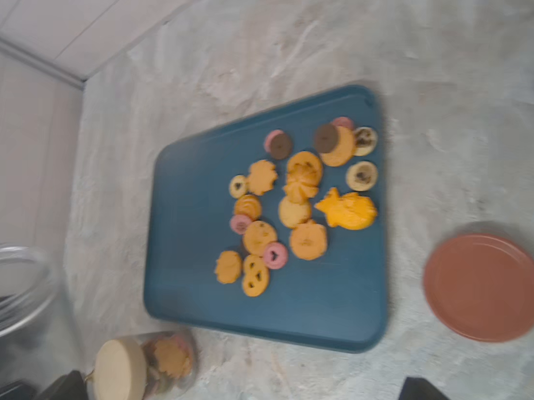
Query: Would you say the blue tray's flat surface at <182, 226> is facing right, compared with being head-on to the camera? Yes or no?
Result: No
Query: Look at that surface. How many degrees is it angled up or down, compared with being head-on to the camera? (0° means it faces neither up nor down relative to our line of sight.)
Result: 11 degrees up
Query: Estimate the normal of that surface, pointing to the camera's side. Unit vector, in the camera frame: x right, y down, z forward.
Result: (-0.55, -0.18, -0.81)
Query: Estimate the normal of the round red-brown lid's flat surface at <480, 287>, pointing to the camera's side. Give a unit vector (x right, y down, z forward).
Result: (-0.54, -0.17, -0.82)
